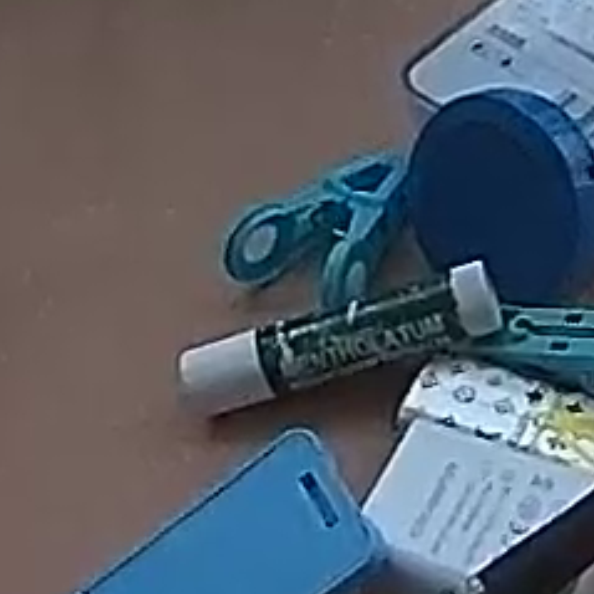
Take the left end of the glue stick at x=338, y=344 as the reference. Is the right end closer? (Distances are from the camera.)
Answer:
Yes.
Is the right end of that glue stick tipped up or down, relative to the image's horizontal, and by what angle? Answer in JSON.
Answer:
{"direction": "up", "degrees": 15}
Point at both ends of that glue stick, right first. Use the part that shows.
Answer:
x=498, y=301 and x=179, y=385
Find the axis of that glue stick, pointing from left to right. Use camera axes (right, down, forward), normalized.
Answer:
[0.94, -0.25, -0.21]
